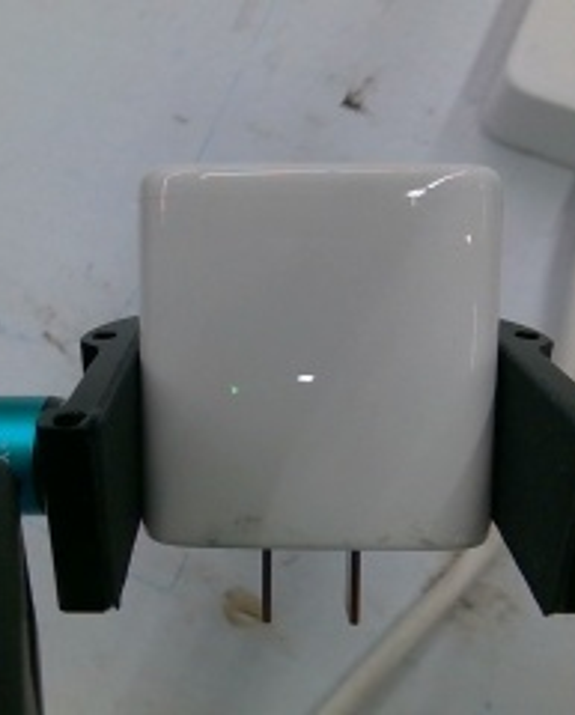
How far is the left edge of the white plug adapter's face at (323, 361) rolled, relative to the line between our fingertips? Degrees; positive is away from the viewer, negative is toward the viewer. 2
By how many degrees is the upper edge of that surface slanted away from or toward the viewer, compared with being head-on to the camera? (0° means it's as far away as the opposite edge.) 5 deg toward
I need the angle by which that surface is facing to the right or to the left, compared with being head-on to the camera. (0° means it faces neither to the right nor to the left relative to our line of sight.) 4 deg right
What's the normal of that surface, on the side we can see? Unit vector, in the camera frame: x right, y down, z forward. (0.02, 0.08, -1.00)
